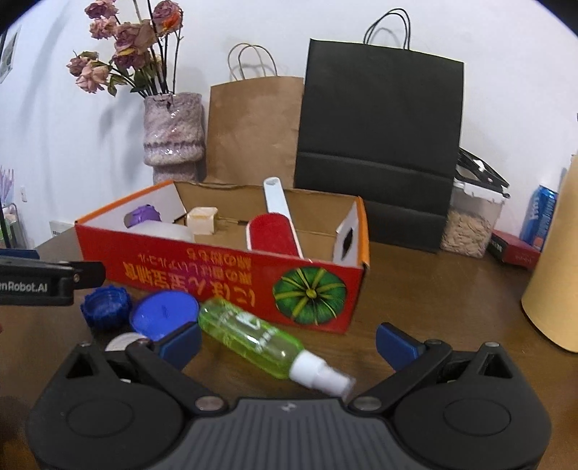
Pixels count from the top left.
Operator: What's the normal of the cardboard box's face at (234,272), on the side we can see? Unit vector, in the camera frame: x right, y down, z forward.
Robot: (-0.22, 0.40, -0.89)
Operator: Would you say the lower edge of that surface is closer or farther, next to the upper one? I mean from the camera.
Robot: farther
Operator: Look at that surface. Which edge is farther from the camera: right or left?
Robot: left
